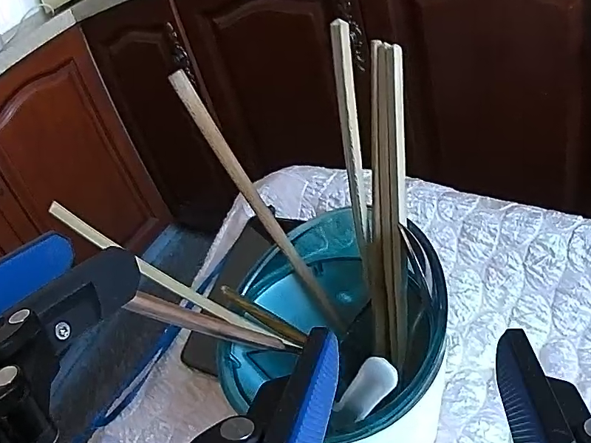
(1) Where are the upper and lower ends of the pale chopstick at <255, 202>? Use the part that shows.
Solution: <175, 71> and <344, 329>
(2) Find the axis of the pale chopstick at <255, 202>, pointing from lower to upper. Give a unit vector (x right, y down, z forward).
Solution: (-0.50, -0.76, -0.41)
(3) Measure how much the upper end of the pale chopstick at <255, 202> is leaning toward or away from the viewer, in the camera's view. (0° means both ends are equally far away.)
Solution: toward by 22°
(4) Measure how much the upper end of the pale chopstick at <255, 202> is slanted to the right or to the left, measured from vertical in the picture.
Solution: left by 33°
